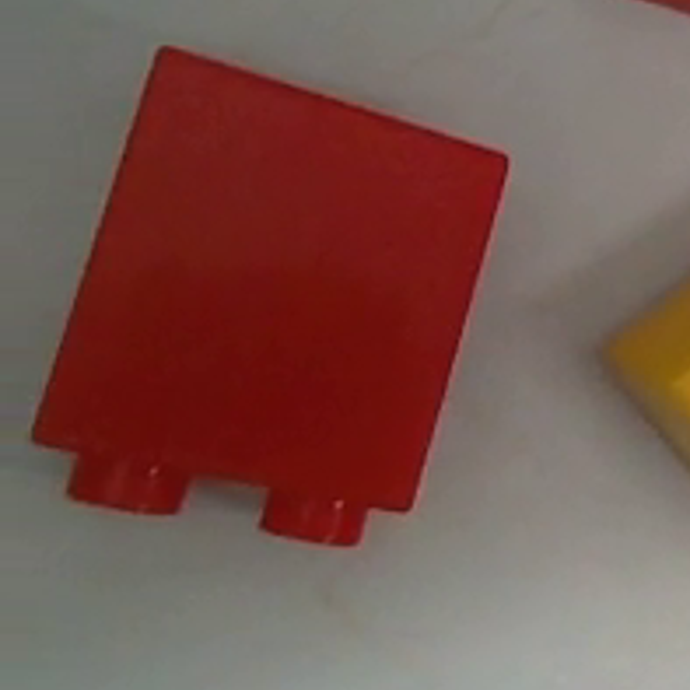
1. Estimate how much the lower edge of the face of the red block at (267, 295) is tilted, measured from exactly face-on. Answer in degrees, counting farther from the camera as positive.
-3
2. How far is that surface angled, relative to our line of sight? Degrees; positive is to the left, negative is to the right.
0
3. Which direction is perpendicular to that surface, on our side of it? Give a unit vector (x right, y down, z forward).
x=0.04, y=-0.02, z=-1.00
